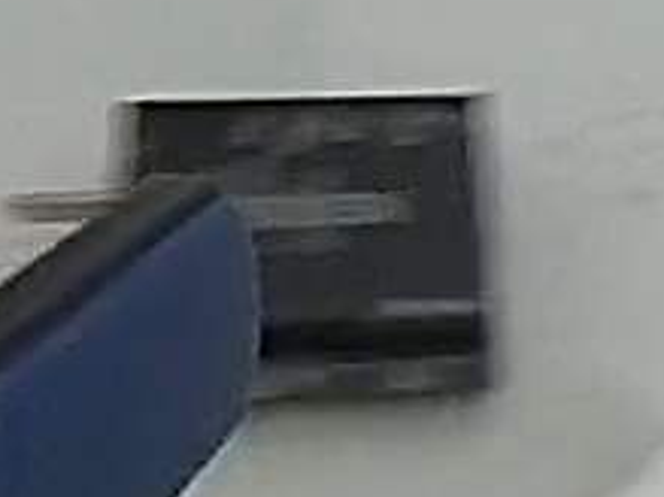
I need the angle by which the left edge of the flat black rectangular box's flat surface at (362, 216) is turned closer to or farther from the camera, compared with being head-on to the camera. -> farther by 2°
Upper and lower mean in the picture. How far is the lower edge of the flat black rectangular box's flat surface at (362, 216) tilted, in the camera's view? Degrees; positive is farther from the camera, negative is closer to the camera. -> -24
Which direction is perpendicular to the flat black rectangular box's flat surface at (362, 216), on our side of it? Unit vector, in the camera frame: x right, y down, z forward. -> [-0.04, -0.40, -0.92]
